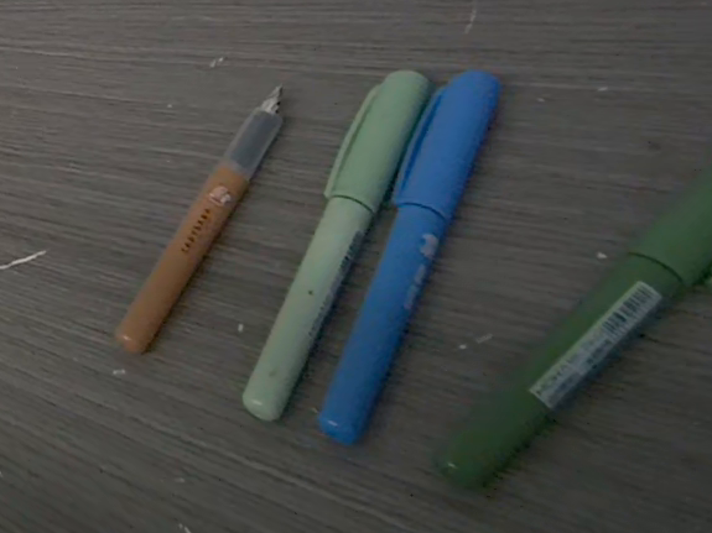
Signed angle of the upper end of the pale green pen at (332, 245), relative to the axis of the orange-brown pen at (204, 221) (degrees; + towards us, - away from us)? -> 0
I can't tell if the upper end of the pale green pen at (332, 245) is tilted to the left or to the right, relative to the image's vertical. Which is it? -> Right.
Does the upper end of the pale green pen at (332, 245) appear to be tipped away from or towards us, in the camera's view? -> Away.
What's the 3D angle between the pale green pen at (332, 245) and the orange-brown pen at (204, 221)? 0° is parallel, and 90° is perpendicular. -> 4 degrees.
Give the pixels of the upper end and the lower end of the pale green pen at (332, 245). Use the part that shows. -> (409, 70) and (257, 417)
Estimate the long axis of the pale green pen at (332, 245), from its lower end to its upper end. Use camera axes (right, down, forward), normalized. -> (0.35, -0.81, 0.47)
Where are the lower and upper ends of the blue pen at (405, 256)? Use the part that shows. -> (337, 441) and (473, 69)
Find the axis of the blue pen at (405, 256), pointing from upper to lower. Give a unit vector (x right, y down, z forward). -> (-0.33, 0.82, -0.47)
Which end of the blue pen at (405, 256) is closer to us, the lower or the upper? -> Lower.
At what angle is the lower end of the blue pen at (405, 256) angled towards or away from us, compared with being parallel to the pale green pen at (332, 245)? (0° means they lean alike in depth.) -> 0 degrees.
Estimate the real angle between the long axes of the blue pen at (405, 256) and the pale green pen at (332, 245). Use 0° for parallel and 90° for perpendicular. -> 1 degree.
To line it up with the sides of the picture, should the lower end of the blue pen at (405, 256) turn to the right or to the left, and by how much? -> Turn it 20 degrees right.
